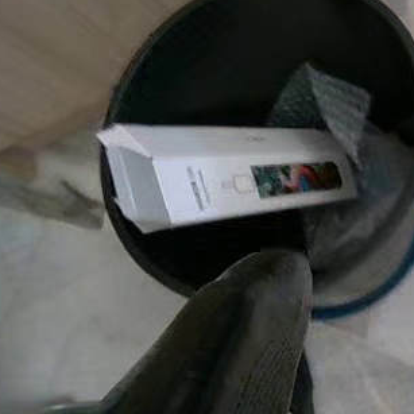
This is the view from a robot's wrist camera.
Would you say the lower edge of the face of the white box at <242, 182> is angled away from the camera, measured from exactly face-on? no
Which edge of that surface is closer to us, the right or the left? left
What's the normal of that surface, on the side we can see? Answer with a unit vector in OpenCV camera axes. x=0.52, y=-0.26, z=-0.82
